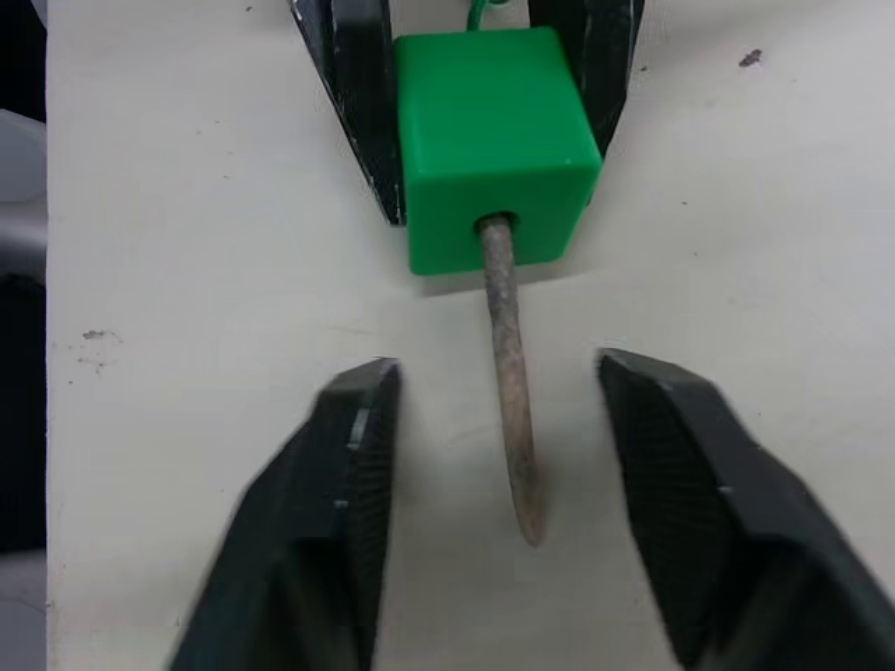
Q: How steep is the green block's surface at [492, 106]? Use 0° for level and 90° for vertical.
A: 3°
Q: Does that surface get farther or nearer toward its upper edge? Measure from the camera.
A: farther
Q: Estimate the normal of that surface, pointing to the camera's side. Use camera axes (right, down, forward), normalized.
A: [0.02, -0.39, -0.92]
